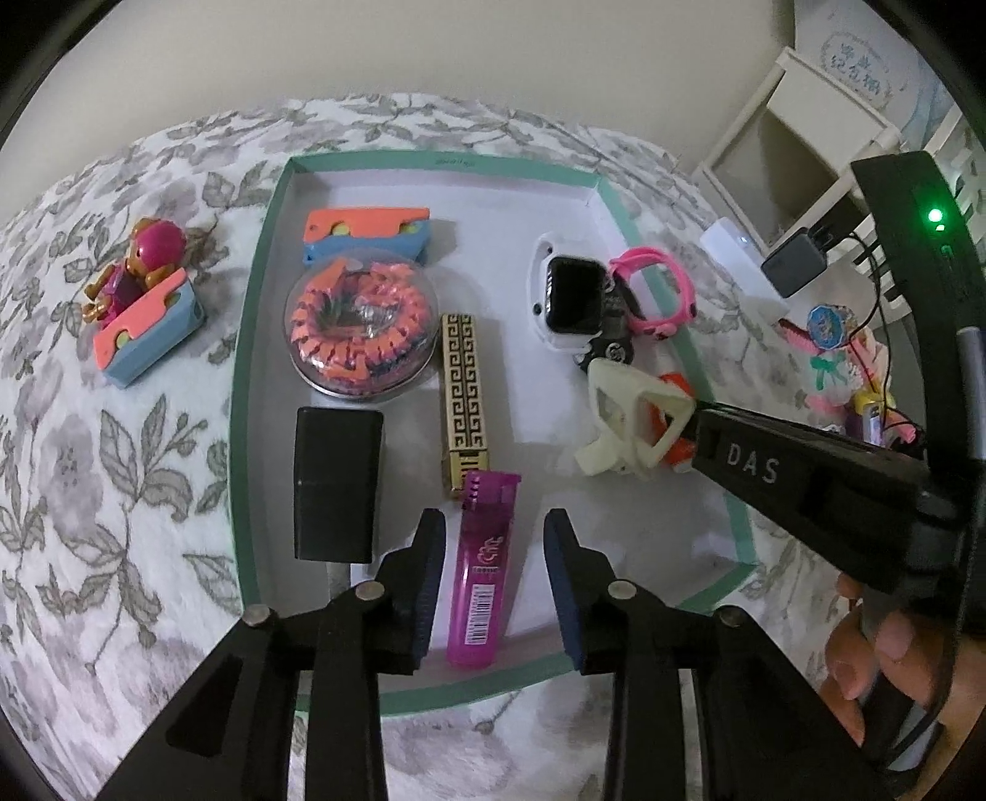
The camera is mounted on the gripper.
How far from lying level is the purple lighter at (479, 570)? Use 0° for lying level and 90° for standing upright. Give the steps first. Ends: upper (490, 470); lower (468, 670)
Axis, lower to upper (right, down, forward): (0.11, -0.99, 0.06)
Up: (0.26, -0.40, -0.88)
Result: 21°
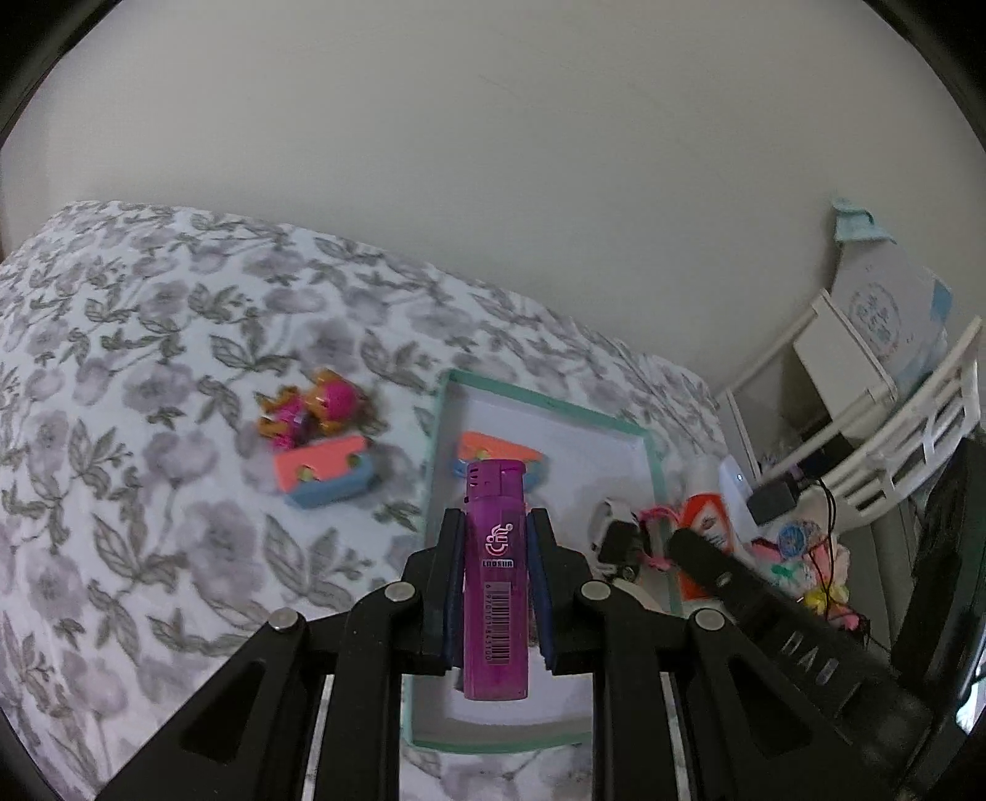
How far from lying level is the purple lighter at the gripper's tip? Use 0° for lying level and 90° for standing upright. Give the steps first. Ends: upper (497, 457); lower (493, 701)
Axis, lower to upper (right, down, forward): (0.02, -0.87, 0.49)
Up: (0.38, -0.59, -0.72)
Result: 10°
